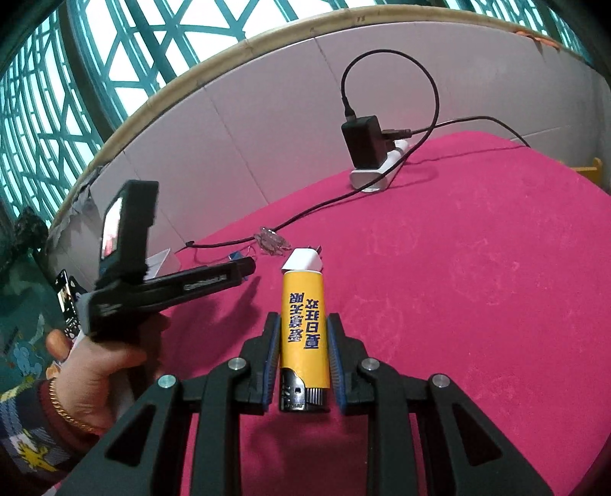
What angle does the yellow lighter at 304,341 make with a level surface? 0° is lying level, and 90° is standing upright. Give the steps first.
Ends: lower 304,412; upper 303,270
Axis, upper to lower (right, down, forward): [0.01, 0.77, -0.63]
Up: [-0.40, -0.73, -0.56]
Result: 13°
